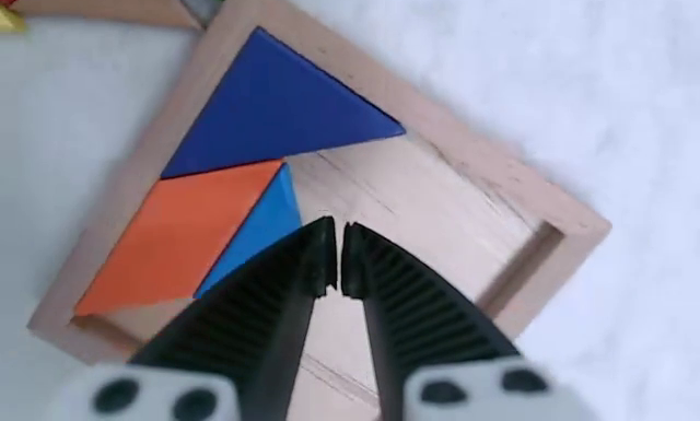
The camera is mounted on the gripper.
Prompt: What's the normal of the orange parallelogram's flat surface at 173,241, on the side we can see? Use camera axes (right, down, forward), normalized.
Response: [0.01, 0.39, -0.92]

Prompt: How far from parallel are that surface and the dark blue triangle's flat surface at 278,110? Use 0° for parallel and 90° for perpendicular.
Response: 1 deg.

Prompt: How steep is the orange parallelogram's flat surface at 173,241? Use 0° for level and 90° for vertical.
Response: 1 deg.

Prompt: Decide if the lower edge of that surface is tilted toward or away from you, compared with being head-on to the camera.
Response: Away from me.

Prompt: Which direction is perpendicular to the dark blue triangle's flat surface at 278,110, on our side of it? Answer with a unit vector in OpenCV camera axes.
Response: [0.01, 0.41, -0.91]

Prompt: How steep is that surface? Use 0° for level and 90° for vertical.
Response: 2 deg.

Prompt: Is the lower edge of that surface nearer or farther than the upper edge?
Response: Farther.

